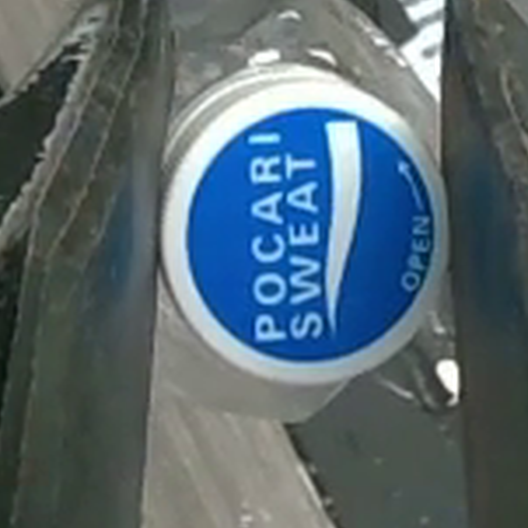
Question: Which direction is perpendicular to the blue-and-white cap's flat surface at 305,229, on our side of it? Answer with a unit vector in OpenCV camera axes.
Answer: (0.12, 0.25, -0.96)

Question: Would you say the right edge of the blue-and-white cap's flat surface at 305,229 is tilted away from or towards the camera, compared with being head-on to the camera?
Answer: away

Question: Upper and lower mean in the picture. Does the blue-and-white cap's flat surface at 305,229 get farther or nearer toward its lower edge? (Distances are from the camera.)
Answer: farther

